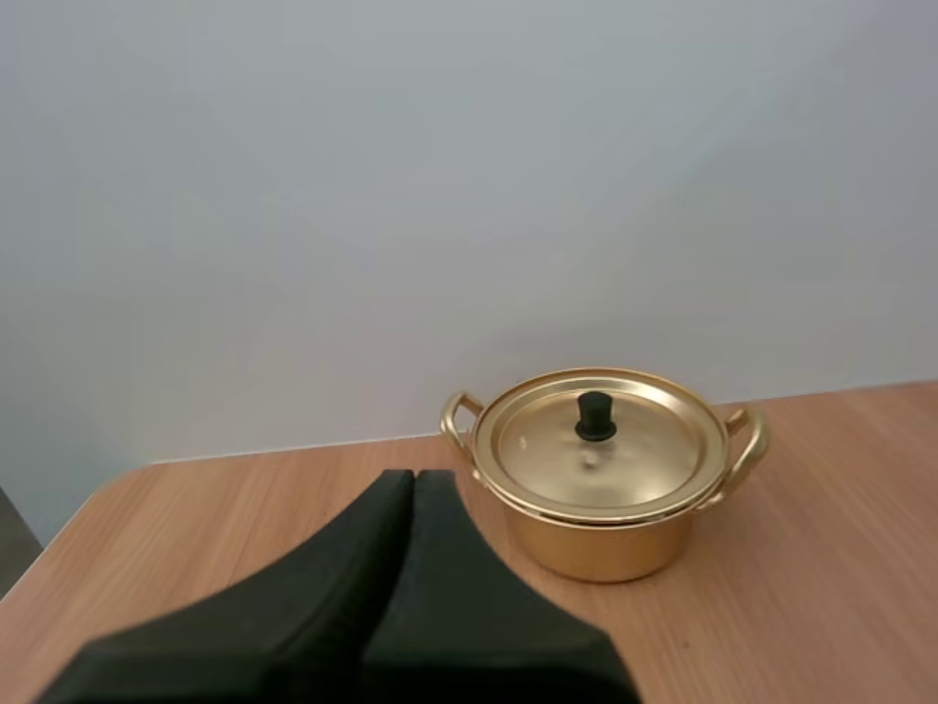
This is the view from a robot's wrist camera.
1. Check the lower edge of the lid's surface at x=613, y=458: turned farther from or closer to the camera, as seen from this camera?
Closer to the camera.
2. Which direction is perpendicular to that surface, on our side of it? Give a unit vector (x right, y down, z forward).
x=-0.14, y=-0.87, z=-0.46
